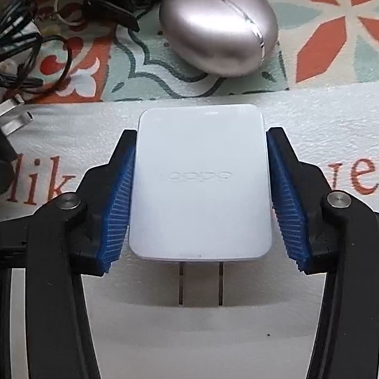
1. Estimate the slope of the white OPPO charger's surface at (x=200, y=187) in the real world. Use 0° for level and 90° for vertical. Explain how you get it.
Normal (right, down, forward): x=-0.14, y=-0.27, z=-0.95
Up: x=-0.14, y=-0.27, z=-0.95
Result: 1 deg
